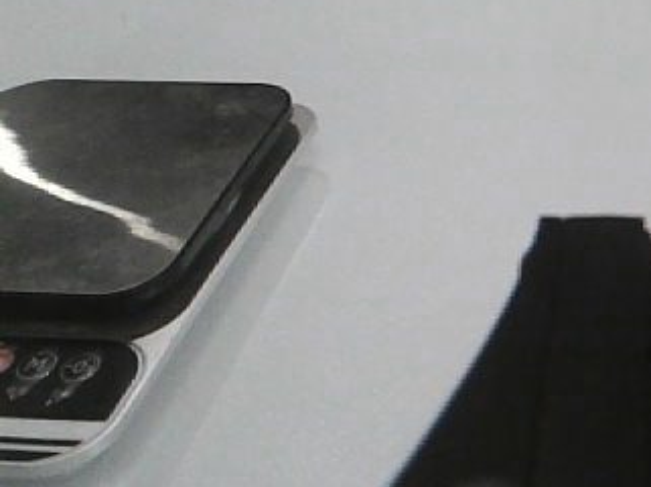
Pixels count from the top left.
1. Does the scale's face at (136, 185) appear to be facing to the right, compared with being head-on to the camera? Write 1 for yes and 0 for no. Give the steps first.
Normal (right, down, forward): [-0.16, -0.79, -0.59]
Result: 0
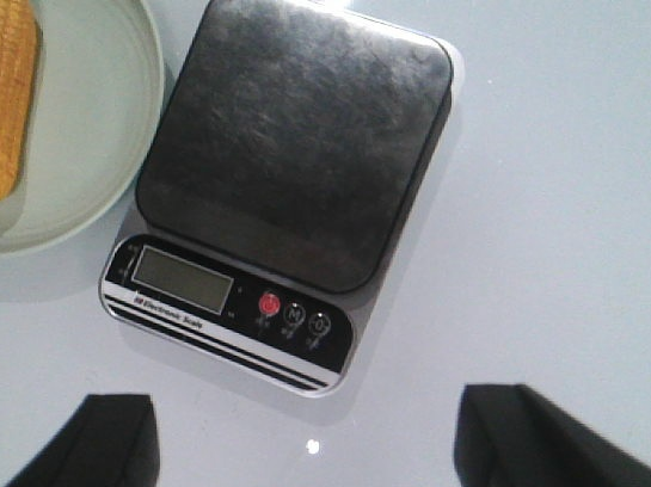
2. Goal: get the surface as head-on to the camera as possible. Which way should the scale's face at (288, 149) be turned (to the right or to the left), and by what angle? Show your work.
Normal (right, down, forward): [-0.06, -0.13, -0.99]
Result: turn it 7° to the right
